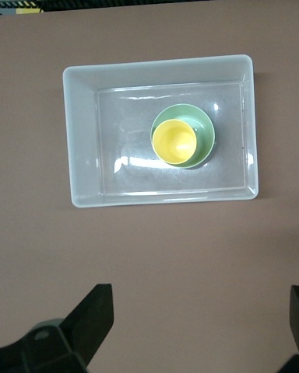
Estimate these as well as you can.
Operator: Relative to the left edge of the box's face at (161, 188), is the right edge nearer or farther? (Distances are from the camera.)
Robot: nearer
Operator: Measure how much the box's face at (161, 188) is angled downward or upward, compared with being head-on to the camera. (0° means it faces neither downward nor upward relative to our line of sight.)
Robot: down by 3°
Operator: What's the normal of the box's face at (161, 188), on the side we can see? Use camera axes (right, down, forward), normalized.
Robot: (-0.25, 0.04, -0.97)
